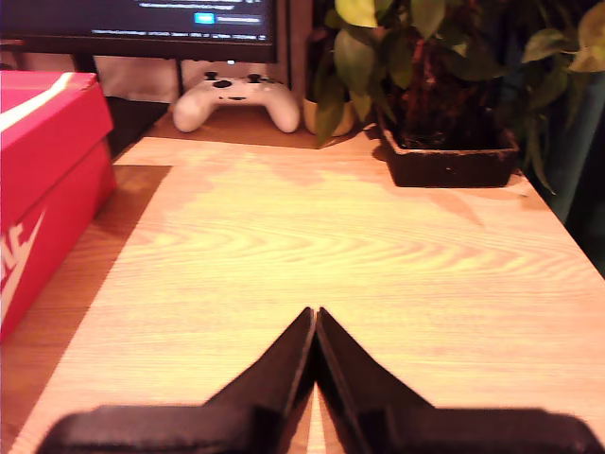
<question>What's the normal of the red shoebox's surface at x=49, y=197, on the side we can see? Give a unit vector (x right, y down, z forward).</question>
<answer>(1.00, 0.06, 0.02)</answer>
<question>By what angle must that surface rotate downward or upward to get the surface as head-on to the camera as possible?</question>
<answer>turn it 6 degrees upward</answer>
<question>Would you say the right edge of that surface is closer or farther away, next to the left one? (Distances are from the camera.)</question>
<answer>farther away</answer>
